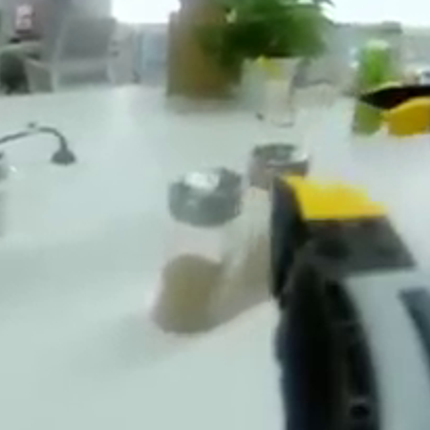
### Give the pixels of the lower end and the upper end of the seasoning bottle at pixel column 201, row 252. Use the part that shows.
column 186, row 333 and column 212, row 169

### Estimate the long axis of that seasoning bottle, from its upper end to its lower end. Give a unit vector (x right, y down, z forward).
x=-0.08, y=0.89, z=0.45

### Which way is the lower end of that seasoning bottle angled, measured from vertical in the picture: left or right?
Left.

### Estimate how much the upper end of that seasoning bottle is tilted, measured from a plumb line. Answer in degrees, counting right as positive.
0

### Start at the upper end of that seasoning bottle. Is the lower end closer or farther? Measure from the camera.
Farther.

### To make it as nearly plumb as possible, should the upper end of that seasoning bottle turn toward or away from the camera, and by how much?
Turn it away from the camera by 2 degrees.

